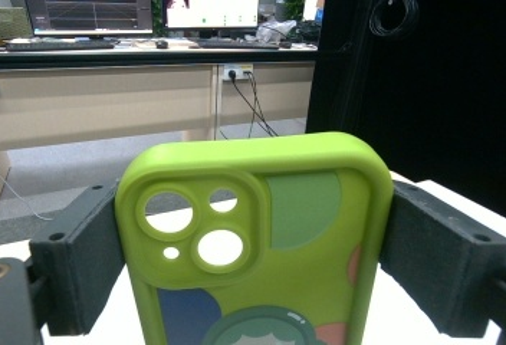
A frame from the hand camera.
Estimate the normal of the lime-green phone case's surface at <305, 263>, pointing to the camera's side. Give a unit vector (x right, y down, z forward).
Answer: [0.14, 0.32, -0.94]
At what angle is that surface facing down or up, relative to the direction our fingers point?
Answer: down by 1 degree
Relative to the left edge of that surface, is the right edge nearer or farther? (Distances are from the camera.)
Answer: farther
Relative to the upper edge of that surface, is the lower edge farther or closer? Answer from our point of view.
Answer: farther
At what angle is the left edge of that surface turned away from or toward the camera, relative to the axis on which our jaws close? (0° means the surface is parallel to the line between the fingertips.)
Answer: toward by 3 degrees
